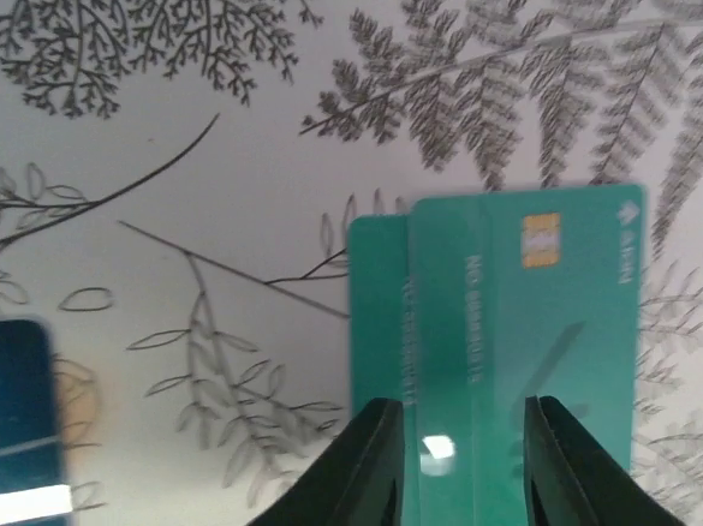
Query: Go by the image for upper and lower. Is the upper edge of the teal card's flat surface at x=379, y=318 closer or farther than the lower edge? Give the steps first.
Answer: Normal (right, down, forward): [0.15, 0.23, -0.96]
Result: closer
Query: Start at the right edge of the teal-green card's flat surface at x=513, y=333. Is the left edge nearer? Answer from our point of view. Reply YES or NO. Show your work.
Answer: Normal (right, down, forward): [0.16, 0.22, -0.96]
Result: YES
